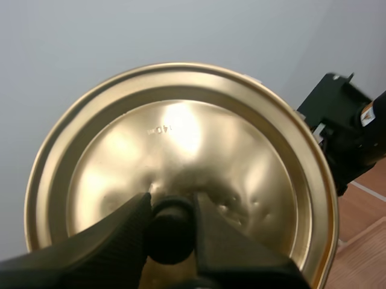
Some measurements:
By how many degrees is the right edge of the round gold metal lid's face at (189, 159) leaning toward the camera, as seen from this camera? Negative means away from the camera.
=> 4
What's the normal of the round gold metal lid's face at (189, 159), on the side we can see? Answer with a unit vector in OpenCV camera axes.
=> [-0.05, -0.01, -1.00]
